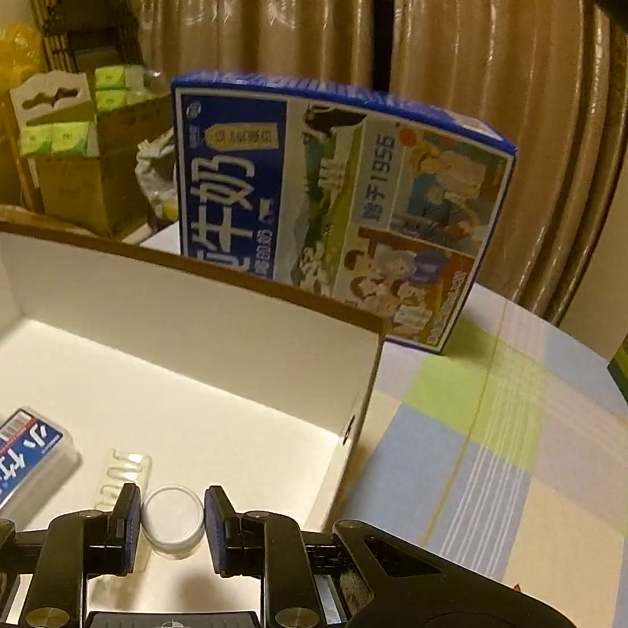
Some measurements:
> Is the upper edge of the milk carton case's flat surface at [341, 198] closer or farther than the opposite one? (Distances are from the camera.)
closer
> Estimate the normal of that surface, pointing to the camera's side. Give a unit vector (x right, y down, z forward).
x=-0.10, y=0.60, z=-0.79
